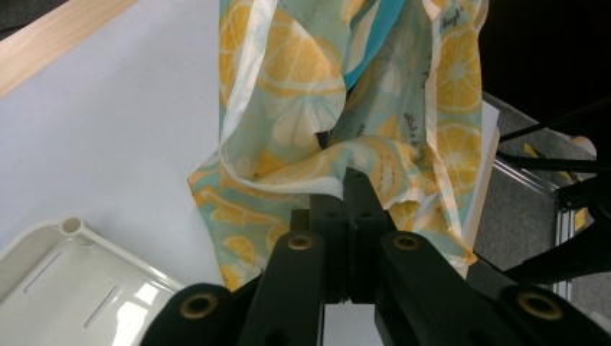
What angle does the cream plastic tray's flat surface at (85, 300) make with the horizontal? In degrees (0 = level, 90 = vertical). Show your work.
Normal (right, down, forward): [0.25, -0.36, -0.90]
Up: [0.25, -0.40, -0.88]
Result: 2°
